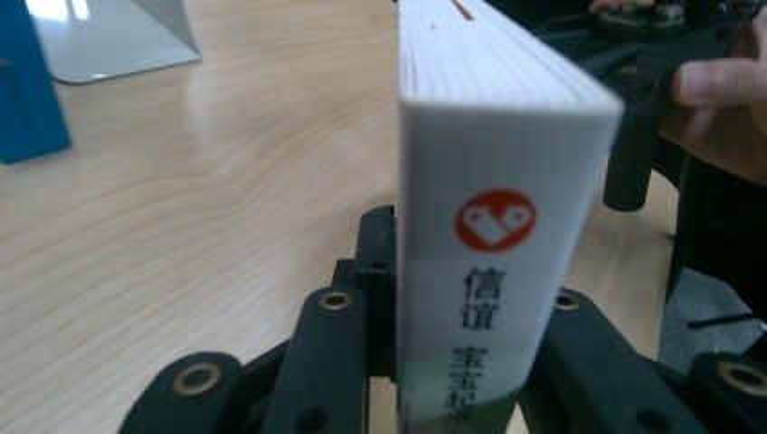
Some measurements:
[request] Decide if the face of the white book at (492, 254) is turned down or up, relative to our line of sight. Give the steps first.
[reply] Normal (right, down, forward): (-0.04, 0.60, -0.80)
Result: Down
